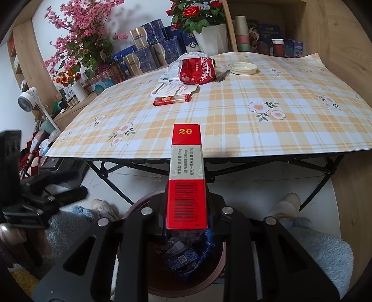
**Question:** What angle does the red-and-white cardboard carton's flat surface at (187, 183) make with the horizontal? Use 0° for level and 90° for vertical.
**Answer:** 15°.

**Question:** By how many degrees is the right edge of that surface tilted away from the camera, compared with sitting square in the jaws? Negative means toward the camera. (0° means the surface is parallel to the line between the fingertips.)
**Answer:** 0

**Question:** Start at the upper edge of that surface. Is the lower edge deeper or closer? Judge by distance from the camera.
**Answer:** Closer.

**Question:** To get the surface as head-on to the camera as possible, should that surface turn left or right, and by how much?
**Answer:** Turn it 1° left.

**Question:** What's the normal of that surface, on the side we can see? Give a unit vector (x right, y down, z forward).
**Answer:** x=0.01, y=-0.65, z=-0.76

